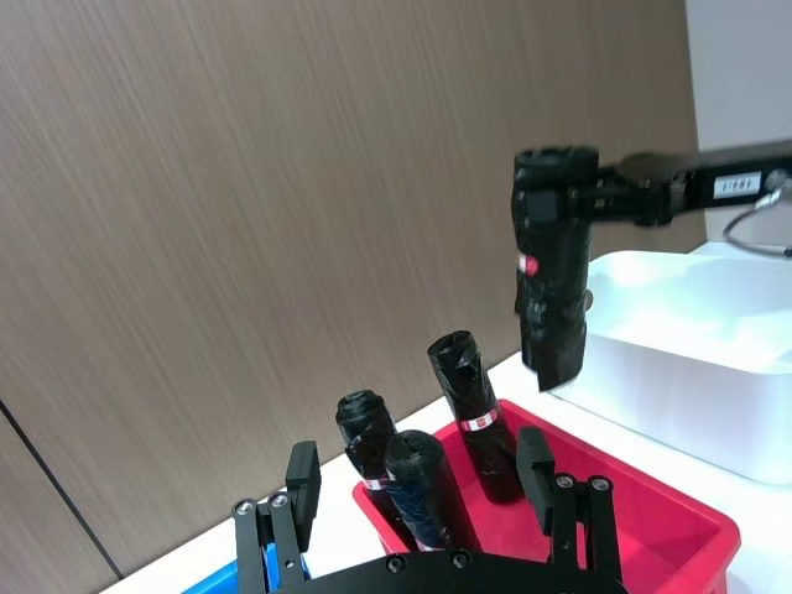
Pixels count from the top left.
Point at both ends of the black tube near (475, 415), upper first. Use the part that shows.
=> (444, 335) and (510, 501)
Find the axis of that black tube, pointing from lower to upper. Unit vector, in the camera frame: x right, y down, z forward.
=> (-0.37, -0.90, -0.22)
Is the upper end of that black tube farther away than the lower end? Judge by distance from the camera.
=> Nope
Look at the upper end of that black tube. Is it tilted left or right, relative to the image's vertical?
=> Left
